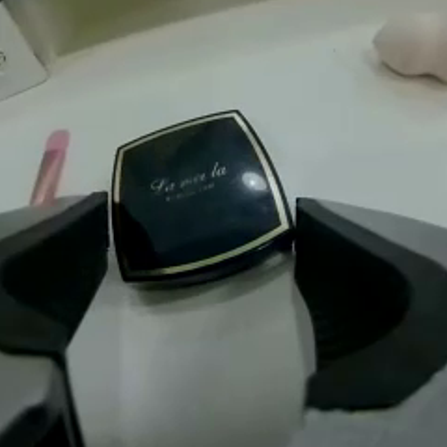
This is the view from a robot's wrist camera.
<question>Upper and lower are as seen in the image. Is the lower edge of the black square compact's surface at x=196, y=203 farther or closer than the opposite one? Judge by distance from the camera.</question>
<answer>closer</answer>
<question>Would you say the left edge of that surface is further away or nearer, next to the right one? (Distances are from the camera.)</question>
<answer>further away</answer>
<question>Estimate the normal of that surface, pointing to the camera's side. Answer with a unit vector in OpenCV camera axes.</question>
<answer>(-0.13, -0.32, -0.94)</answer>
